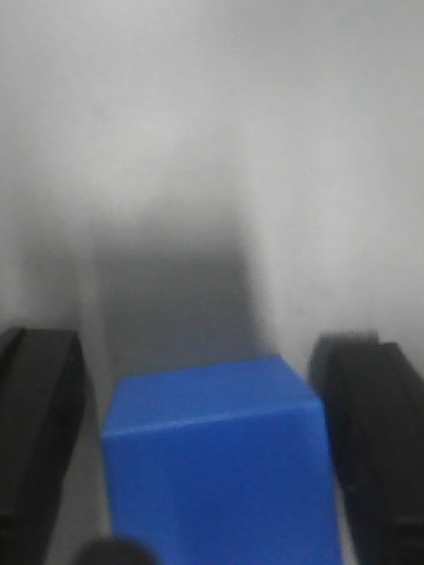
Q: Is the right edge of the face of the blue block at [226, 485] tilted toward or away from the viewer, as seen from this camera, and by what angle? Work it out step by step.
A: Normal (right, down, forward): [0.10, 0.03, -0.99]
Result: Away by 7°
